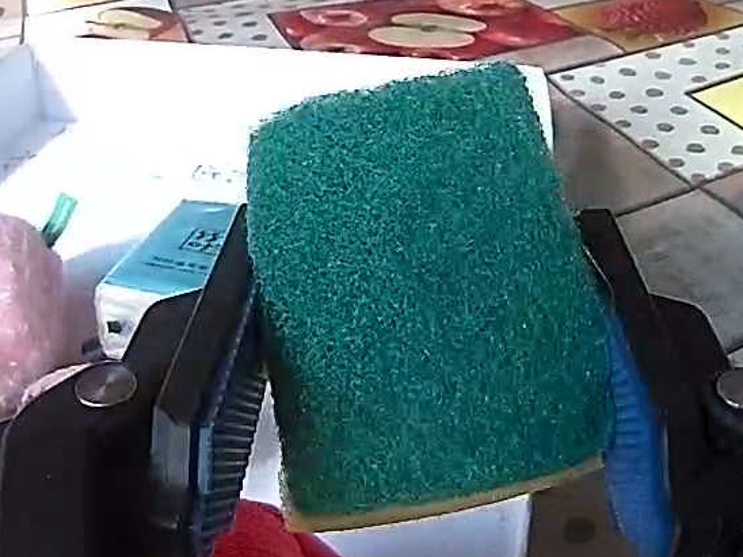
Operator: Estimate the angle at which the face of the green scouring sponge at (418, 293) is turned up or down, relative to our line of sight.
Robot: 15 degrees up.
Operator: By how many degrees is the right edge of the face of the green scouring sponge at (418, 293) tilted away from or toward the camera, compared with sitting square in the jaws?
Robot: 6 degrees toward.
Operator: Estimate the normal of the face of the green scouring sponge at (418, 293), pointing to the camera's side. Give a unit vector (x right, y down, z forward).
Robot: (-0.14, -0.28, -0.95)
